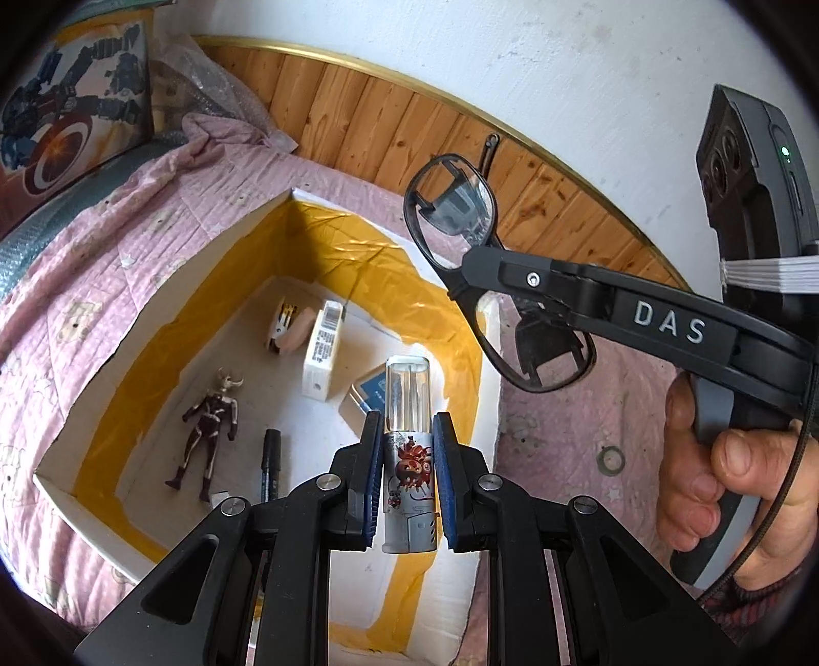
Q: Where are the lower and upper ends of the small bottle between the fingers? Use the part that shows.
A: x=409, y=553 and x=406, y=355
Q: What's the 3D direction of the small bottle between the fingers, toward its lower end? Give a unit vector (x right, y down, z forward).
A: (0.02, 0.85, -0.52)
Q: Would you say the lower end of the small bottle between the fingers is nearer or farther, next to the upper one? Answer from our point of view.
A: nearer
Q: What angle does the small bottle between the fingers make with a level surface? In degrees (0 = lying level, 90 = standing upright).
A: 7 degrees
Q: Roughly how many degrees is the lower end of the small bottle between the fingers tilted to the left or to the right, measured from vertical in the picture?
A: 1 degree right
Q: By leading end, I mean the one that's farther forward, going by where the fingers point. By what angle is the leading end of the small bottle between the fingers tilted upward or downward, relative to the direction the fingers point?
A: 44 degrees up
